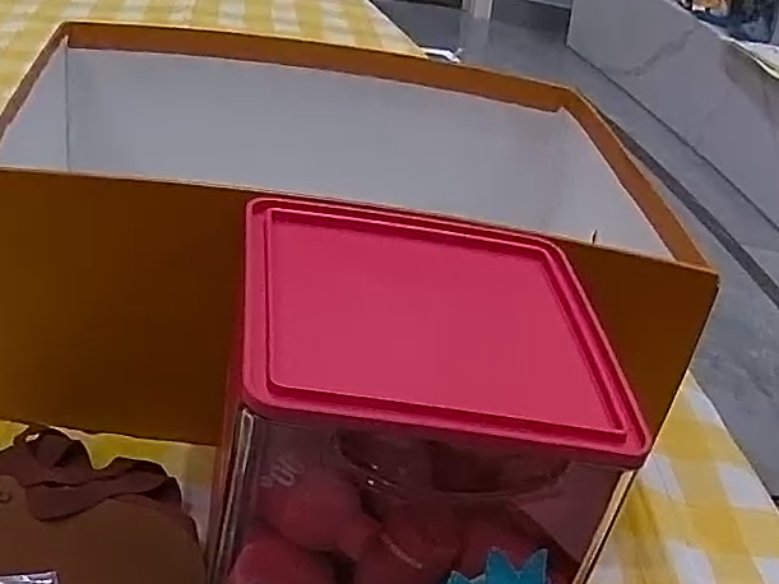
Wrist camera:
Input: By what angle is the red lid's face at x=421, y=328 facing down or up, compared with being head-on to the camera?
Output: Up by 59°.
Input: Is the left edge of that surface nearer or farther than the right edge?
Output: Nearer.
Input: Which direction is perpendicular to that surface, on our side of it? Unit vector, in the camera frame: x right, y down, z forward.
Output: (0.20, -0.86, -0.48)
